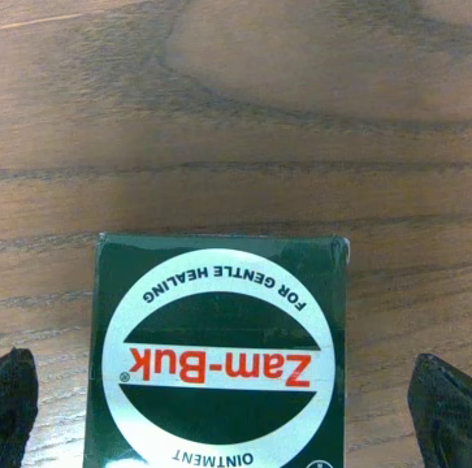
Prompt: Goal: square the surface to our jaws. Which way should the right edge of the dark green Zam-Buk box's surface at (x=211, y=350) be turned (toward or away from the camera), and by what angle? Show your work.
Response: Normal (right, down, forward): [0.01, -0.07, -1.00]
Line between the fingertips: [1.00, 0.01, 0.03]
Result: Turn it away from the camera by 1°

